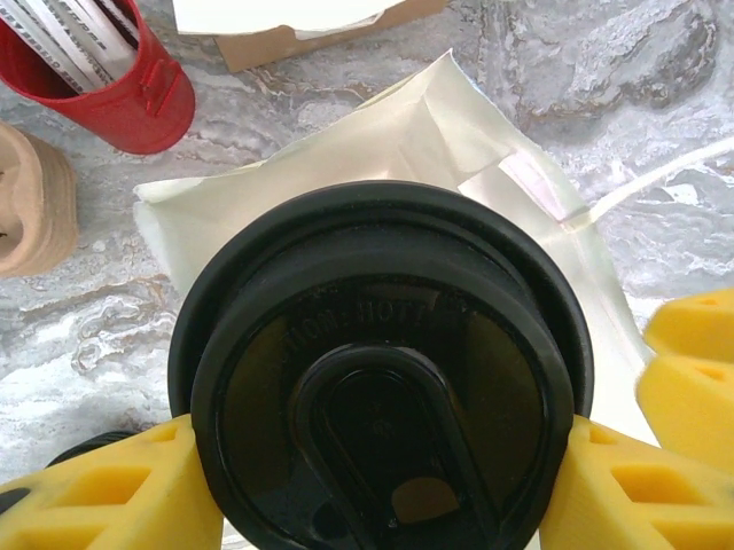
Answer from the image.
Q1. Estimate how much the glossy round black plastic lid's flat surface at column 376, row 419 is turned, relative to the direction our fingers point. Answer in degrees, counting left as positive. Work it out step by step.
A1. Normal (right, down, forward): x=-0.01, y=0.26, z=-0.97
Fingers: x=0.02, y=-0.43, z=0.90
Result: -1

